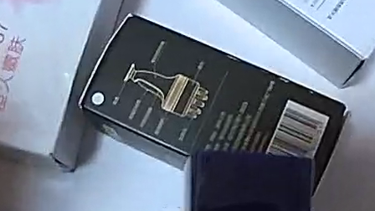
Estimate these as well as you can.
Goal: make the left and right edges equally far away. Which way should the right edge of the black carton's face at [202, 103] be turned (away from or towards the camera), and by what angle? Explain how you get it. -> Normal (right, down, forward): x=-0.04, y=-0.27, z=-0.96
Result: Turn it 1 deg away from the camera
